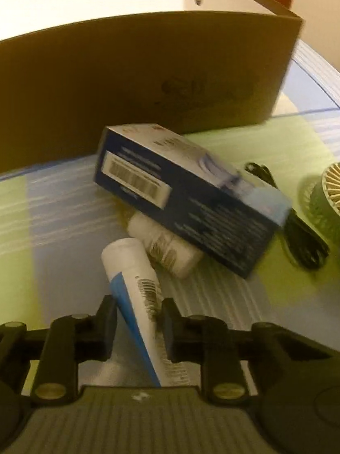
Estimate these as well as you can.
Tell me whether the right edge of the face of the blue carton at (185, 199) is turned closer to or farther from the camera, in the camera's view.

closer to the camera

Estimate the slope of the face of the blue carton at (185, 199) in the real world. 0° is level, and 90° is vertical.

56 degrees

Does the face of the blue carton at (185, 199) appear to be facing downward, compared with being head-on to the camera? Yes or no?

yes

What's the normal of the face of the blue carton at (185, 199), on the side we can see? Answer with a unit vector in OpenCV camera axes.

[-0.41, 0.30, -0.86]

